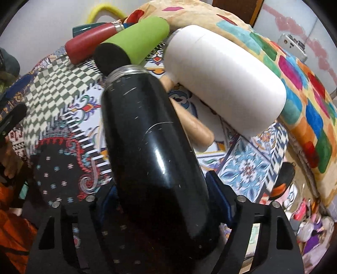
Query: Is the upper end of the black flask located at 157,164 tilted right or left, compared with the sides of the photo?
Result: Left.
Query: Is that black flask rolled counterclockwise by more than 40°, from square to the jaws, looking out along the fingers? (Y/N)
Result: N
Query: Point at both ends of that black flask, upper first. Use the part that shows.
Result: 123,65 and 197,259
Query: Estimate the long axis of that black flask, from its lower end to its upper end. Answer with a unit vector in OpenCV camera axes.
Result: x=-0.37, y=-0.90, z=0.22
